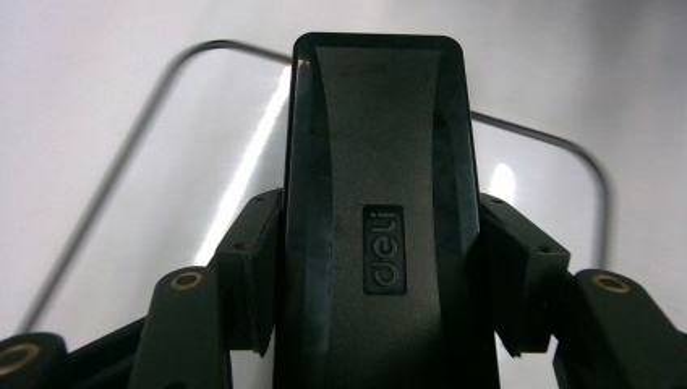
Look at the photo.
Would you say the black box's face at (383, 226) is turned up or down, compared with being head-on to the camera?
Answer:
up
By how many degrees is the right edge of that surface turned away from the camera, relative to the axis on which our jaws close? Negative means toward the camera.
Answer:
2
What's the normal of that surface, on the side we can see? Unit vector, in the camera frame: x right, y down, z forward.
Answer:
x=0.03, y=-0.30, z=-0.95
